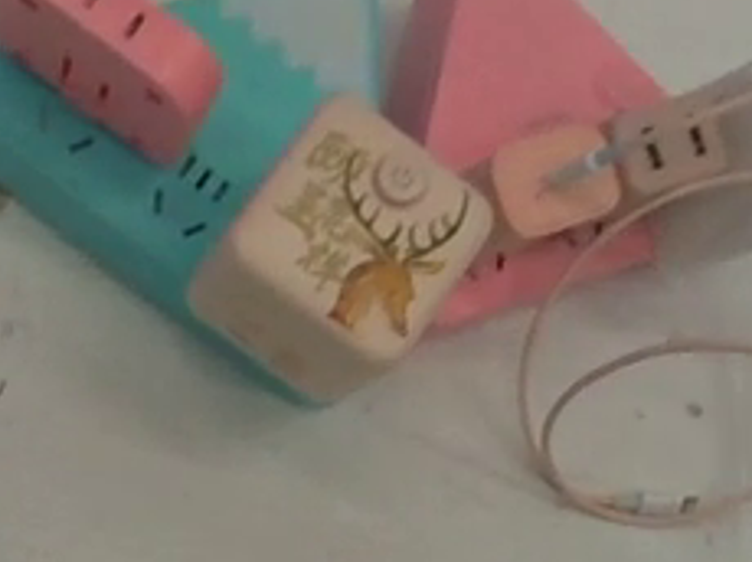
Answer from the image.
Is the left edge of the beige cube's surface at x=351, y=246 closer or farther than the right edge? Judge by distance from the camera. closer
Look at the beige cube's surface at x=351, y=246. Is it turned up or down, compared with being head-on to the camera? up
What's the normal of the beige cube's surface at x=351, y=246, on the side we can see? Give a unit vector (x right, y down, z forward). [0.32, -0.24, -0.92]
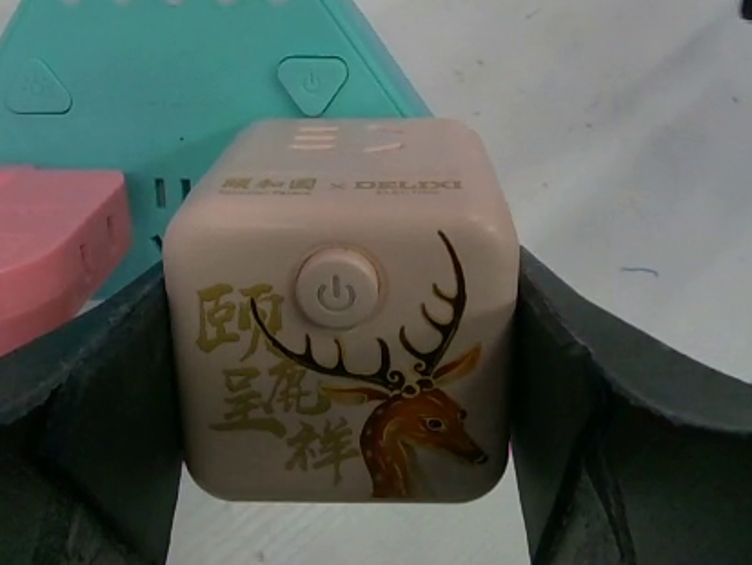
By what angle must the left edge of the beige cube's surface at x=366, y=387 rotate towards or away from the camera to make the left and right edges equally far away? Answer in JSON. {"turn": "towards", "degrees": 2}
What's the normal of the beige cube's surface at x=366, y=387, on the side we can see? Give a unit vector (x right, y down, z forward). [-0.02, 0.35, -0.94]
